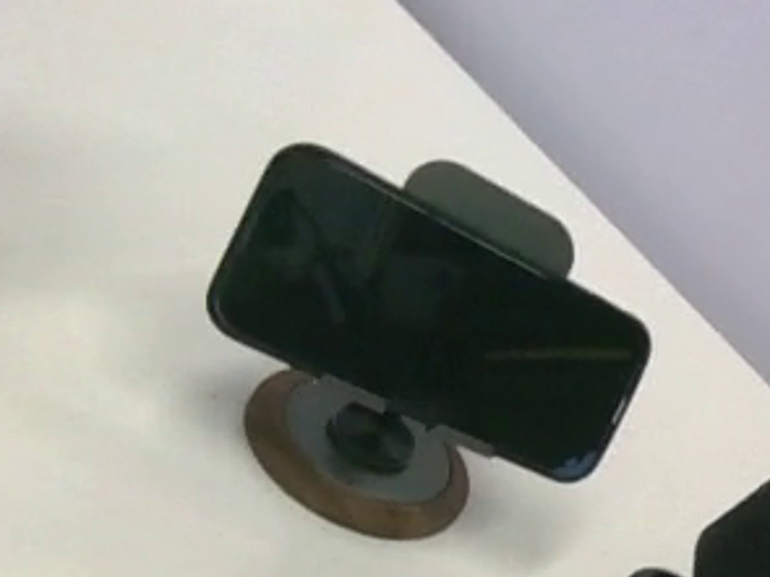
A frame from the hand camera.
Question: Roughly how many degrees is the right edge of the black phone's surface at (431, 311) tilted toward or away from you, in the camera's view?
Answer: 9 degrees away

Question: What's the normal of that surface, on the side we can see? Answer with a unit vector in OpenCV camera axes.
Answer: [0.12, 0.02, -0.99]

